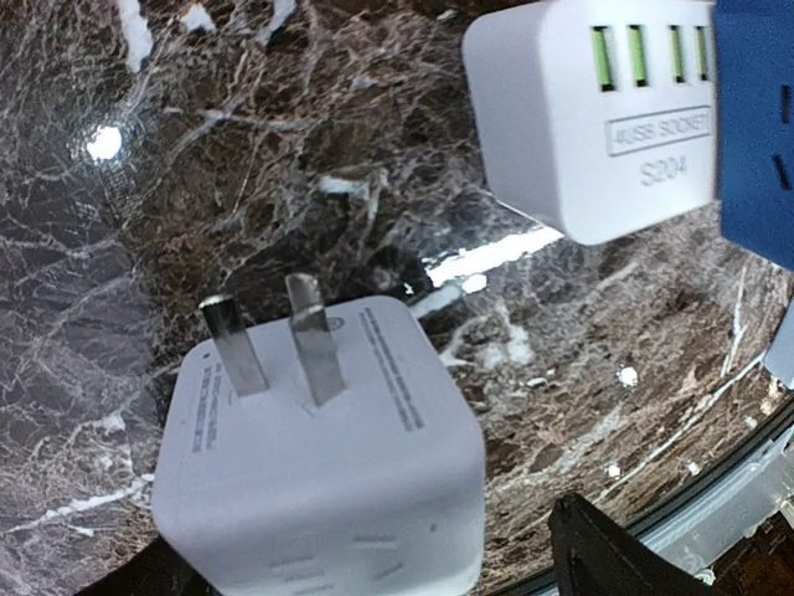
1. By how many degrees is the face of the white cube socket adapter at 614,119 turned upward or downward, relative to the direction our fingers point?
Down by 3 degrees.
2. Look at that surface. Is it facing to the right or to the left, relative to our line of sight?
Right.
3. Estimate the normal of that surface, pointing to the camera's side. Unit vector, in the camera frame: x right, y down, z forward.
x=0.25, y=0.44, z=-0.86
